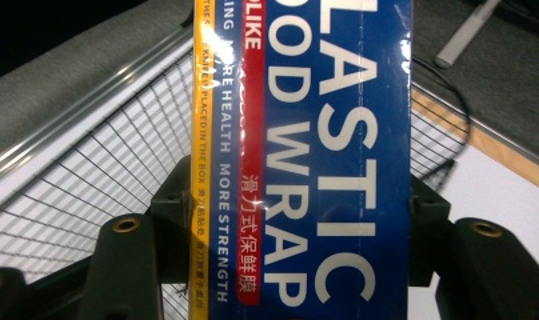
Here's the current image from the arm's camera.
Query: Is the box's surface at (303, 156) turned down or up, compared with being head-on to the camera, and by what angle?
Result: Down by 1°.
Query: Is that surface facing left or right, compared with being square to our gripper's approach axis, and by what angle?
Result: 0°.
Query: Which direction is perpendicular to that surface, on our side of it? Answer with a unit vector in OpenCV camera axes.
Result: [0.05, 0.03, -1.00]
